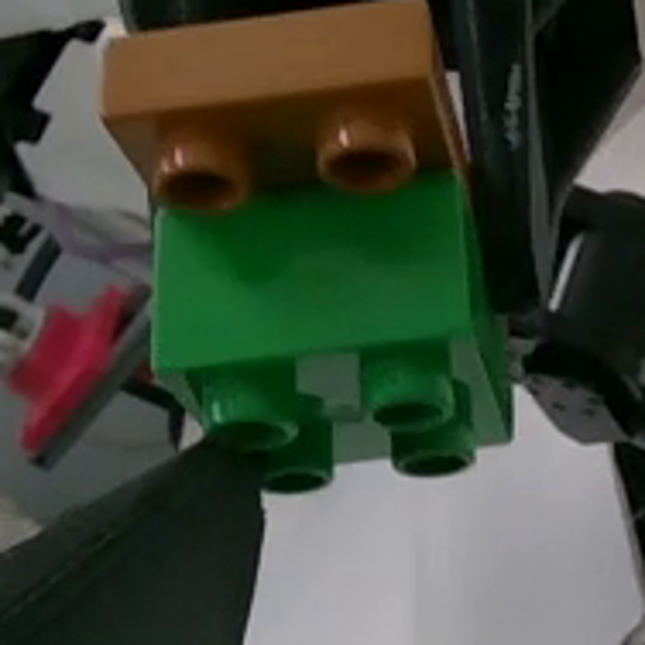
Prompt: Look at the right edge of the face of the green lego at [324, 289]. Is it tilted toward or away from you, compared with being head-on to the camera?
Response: toward

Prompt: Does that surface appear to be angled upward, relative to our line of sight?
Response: yes

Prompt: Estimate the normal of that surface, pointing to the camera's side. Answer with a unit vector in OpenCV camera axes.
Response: (-0.28, -0.41, -0.87)

